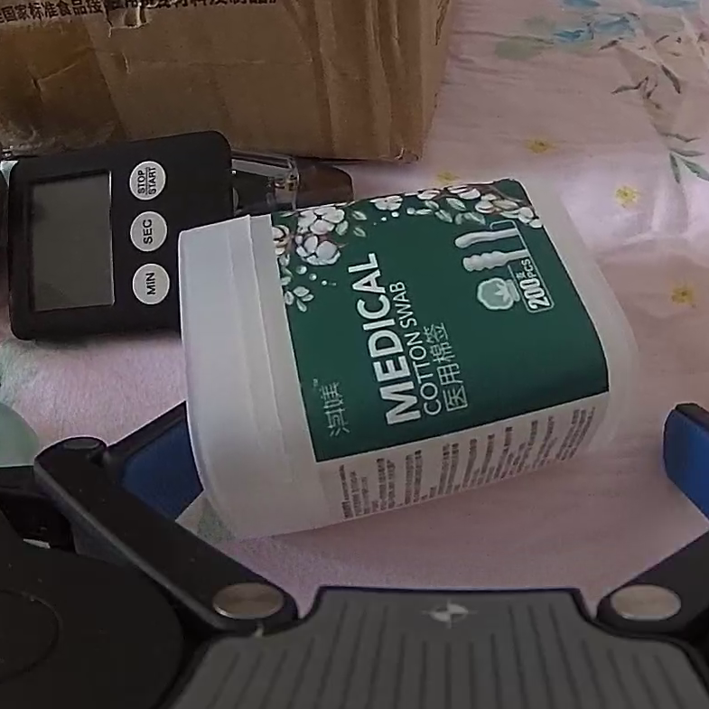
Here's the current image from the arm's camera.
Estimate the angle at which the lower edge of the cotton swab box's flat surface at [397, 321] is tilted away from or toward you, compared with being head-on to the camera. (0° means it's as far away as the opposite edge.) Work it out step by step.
Normal (right, down, forward): x=-0.07, y=-0.52, z=-0.85
Result: 34° toward
